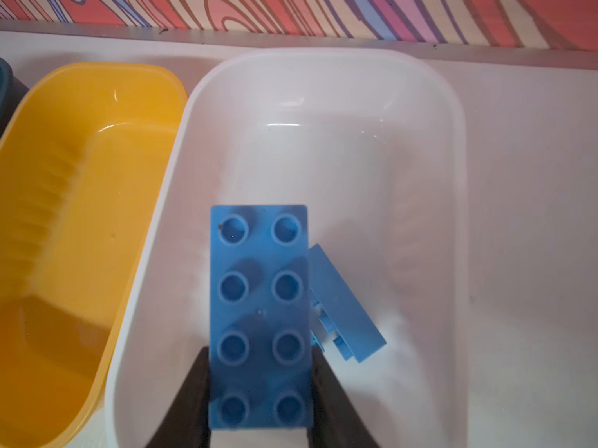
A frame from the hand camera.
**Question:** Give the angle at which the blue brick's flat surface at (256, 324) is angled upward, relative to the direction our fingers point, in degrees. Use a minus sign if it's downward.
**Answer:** 34

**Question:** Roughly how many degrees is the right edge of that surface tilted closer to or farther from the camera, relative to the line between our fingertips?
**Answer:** 1° closer.

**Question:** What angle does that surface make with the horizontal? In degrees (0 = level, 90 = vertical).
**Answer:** 15°.

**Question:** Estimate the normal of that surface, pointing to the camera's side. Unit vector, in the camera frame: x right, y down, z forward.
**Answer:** [0.16, -0.09, -0.98]

